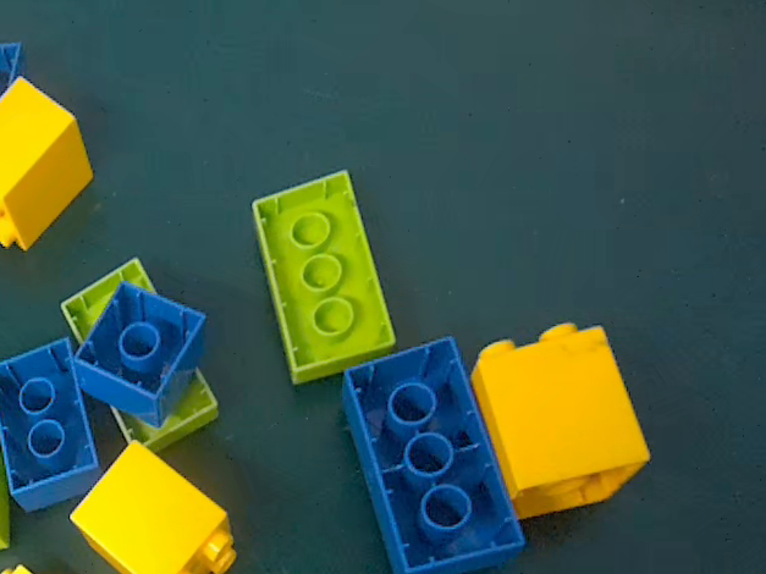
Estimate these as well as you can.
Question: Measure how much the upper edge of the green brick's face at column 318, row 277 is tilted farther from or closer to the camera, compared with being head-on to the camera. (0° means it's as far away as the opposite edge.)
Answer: 31° farther

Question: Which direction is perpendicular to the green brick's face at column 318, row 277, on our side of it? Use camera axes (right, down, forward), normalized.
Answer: x=0.03, y=-0.50, z=-0.86

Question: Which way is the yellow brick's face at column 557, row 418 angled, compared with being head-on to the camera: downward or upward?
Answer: up

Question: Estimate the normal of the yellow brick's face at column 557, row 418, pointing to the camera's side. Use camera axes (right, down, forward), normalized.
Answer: x=0.03, y=-0.51, z=-0.86

